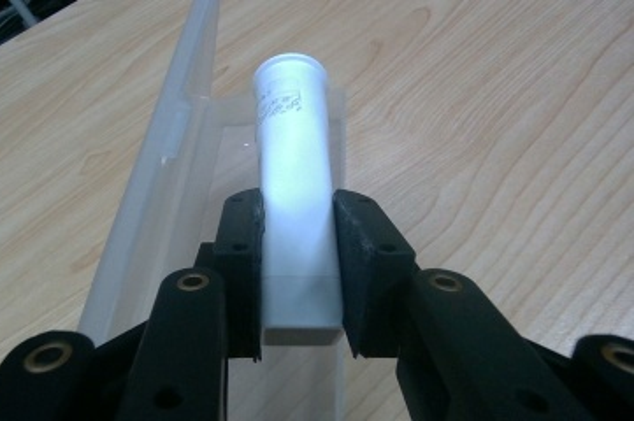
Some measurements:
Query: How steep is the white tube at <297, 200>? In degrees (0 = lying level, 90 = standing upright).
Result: 3°
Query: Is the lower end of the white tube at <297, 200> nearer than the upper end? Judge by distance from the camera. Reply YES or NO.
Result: YES
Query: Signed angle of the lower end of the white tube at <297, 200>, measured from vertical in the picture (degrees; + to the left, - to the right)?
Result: -4
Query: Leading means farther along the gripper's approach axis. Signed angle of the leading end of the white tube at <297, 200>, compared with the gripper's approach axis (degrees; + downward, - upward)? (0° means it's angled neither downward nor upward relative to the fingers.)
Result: -44
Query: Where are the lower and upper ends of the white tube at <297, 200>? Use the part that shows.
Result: <306, 345> and <288, 54>
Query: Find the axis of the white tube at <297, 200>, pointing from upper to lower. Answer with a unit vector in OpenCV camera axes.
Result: (0.08, 0.88, -0.47)
